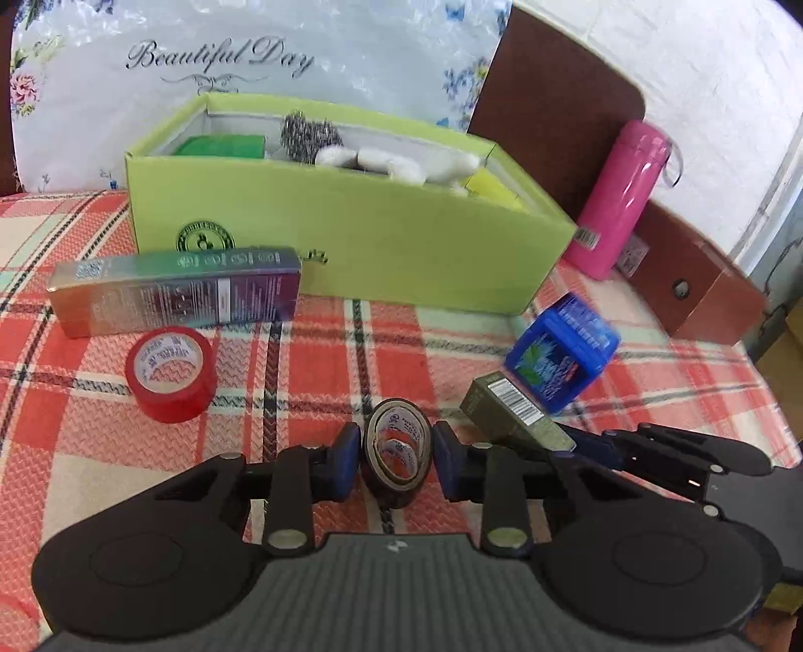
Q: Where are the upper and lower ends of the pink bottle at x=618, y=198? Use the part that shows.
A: x=650, y=125 and x=581, y=271
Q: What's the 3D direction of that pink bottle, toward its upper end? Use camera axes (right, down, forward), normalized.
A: (0.34, -0.82, -0.46)
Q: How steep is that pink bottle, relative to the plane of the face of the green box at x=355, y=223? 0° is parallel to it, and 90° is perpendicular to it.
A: 16 degrees
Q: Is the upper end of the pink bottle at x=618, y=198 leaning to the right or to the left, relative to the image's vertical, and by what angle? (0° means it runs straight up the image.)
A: right by 25 degrees
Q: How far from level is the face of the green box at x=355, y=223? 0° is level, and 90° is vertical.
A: 88 degrees
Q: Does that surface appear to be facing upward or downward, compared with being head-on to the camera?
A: down
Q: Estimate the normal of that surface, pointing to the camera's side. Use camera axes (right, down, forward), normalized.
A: (0.15, 0.75, -0.64)
